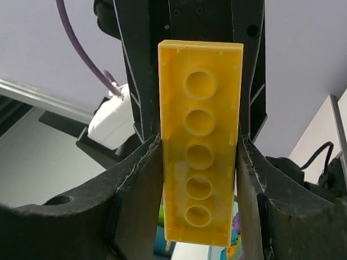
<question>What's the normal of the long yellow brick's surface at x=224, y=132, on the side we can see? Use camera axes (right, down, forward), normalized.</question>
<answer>[-0.18, 0.39, -0.90]</answer>
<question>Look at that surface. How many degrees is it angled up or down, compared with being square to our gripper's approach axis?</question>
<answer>Up by 32 degrees</answer>
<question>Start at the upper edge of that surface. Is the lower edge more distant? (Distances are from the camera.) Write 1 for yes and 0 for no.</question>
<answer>1</answer>
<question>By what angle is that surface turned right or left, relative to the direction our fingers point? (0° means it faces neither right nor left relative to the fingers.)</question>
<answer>Left by 4 degrees</answer>
